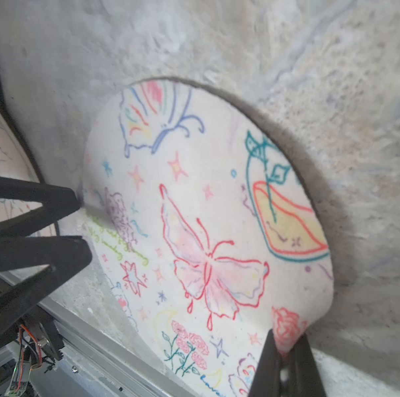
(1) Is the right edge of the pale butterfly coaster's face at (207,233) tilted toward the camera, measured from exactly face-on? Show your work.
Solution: Normal (right, down, forward): [-0.70, 0.32, -0.64]
Result: yes
